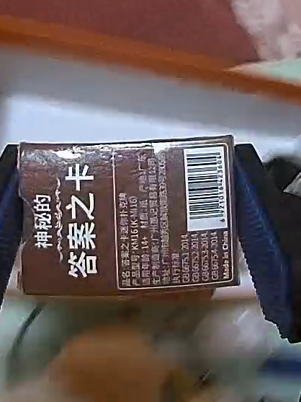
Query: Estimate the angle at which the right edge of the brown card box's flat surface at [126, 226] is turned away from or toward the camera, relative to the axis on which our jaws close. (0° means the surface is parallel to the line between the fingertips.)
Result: Toward by 1°.
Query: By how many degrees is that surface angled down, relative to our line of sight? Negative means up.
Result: 6
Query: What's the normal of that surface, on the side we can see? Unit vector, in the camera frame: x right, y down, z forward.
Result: x=0.04, y=0.06, z=-1.00
